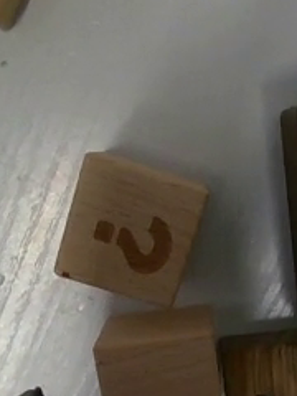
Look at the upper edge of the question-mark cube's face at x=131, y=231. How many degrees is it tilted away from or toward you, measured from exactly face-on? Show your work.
Normal (right, down, forward): (-0.06, 0.07, -1.00)
Result: Toward by 7 deg.
